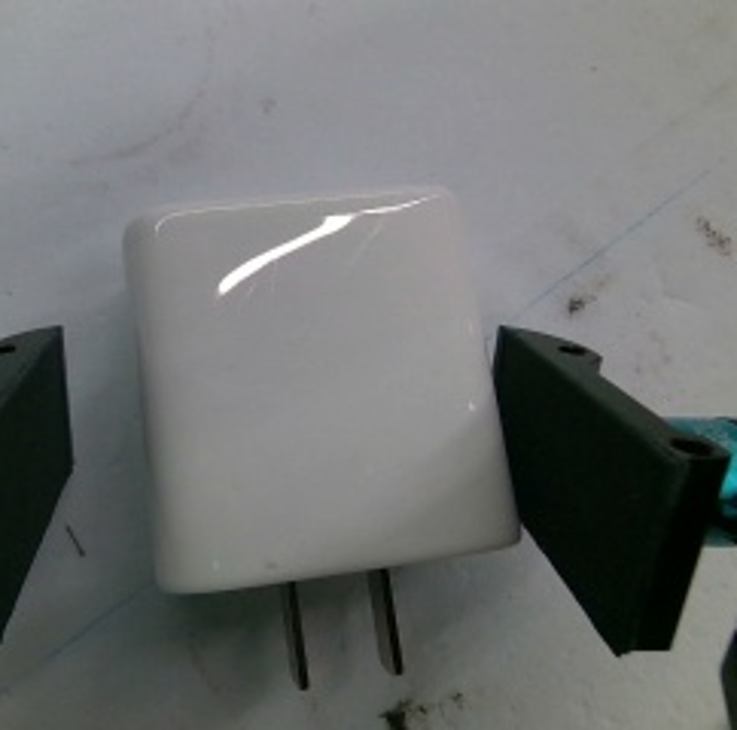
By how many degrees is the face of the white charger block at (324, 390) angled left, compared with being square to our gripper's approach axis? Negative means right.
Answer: -4
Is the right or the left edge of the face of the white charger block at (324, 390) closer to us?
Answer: Left
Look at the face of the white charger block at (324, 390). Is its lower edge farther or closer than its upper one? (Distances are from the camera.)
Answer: Closer
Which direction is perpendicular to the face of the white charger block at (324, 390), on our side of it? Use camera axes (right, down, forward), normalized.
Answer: x=0.28, y=-0.18, z=-0.94
